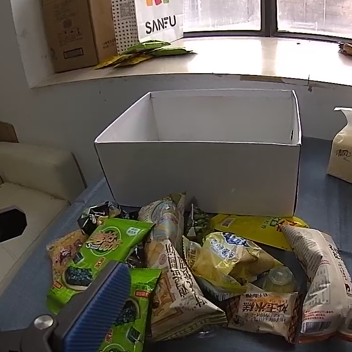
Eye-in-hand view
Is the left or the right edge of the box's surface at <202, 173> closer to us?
the right edge
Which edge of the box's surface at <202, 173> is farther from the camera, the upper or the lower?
the lower edge
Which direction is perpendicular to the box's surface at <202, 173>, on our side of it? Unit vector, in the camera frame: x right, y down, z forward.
[-0.30, 0.59, -0.75]
